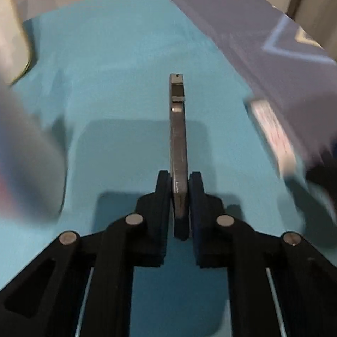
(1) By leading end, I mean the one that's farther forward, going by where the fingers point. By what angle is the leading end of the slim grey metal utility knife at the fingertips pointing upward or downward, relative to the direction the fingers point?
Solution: 44° up
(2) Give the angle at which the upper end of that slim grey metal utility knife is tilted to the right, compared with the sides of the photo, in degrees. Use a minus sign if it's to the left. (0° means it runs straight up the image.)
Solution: -2
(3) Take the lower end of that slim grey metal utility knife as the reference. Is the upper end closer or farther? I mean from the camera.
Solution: Farther
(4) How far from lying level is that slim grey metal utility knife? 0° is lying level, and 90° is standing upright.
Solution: 2°
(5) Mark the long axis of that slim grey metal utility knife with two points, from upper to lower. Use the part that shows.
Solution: column 176, row 73 and column 181, row 240
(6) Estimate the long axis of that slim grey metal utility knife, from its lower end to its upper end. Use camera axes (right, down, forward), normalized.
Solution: x=-0.01, y=-0.95, z=0.32
